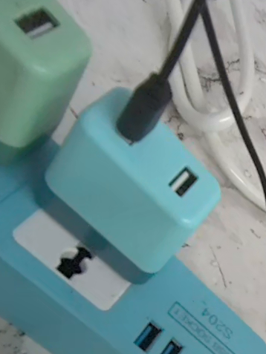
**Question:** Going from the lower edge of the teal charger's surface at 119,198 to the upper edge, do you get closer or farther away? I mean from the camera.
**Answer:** closer

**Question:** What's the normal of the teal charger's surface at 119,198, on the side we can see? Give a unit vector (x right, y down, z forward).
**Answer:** x=-0.49, y=0.46, z=-0.74

